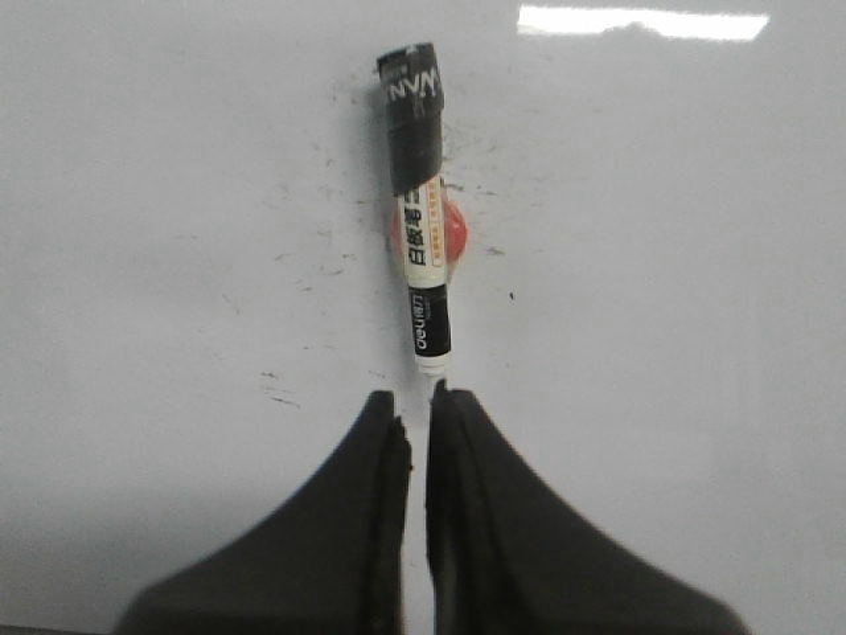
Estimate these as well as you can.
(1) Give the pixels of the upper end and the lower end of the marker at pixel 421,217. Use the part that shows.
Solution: 407,45 and 433,379
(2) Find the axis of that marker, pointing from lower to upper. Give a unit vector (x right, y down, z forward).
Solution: [-0.07, -0.91, -0.40]
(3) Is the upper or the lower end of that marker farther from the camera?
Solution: Lower.
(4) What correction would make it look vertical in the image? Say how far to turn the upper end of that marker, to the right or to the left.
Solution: Turn it right by 4 deg.
